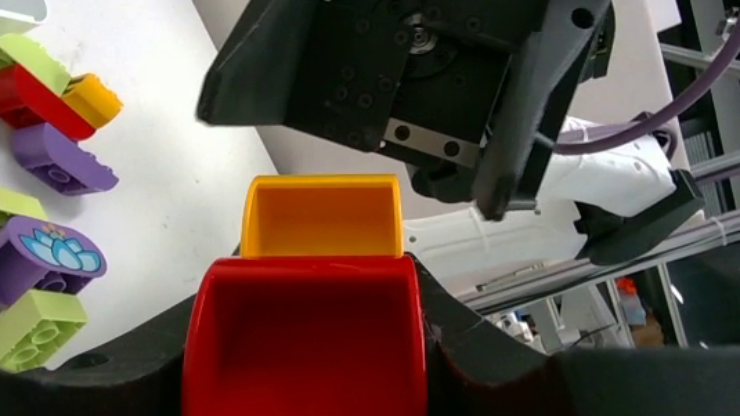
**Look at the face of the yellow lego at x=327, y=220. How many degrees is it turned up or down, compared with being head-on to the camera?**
3 degrees up

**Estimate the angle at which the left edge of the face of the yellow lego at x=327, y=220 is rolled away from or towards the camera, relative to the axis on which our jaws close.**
2 degrees away

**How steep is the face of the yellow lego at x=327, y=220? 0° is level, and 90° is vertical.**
78 degrees

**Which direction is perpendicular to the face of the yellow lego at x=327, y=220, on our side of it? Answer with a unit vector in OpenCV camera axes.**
x=-0.02, y=-0.07, z=-1.00

